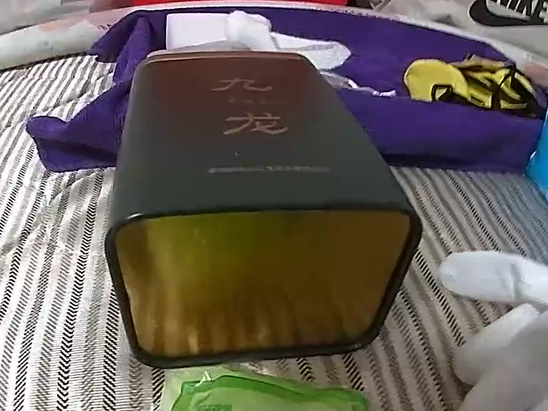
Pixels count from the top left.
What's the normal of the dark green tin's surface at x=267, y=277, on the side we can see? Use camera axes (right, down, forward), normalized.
(0.17, 0.60, -0.78)
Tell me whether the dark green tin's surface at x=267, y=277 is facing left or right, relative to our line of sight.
Right.
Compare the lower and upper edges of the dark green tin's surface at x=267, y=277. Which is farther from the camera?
Lower.
